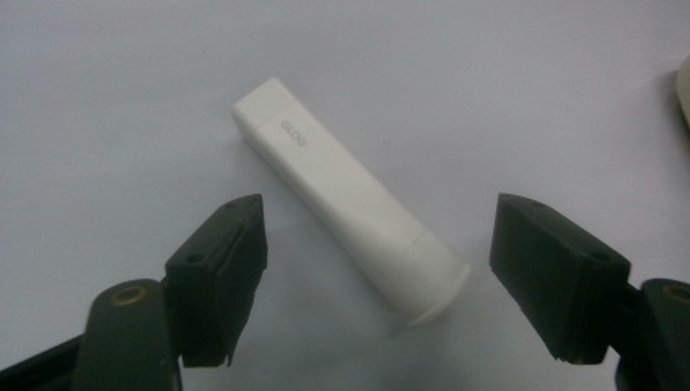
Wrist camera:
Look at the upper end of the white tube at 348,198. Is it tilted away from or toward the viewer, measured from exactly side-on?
away
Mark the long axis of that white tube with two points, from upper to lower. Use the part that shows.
248,92 and 449,306
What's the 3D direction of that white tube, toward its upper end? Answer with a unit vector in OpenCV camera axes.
[-0.67, -0.72, 0.18]
